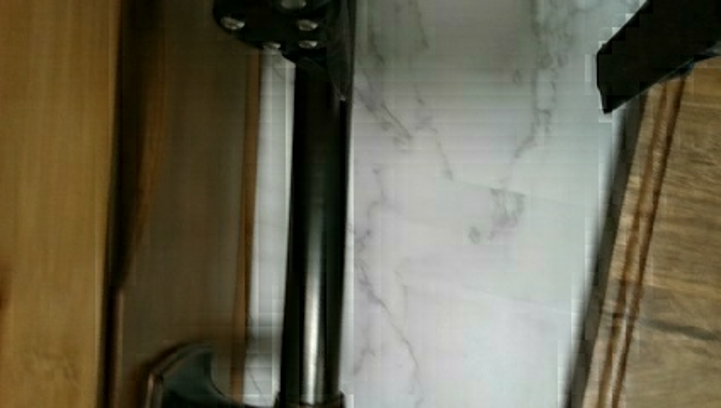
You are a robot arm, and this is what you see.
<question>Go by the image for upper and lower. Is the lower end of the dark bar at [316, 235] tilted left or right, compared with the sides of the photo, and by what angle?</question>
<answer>2° left</answer>
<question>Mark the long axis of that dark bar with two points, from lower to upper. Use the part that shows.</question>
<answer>[309, 407] and [323, 71]</answer>
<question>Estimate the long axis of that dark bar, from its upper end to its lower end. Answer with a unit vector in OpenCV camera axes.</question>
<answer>[-0.04, 1.00, -0.03]</answer>
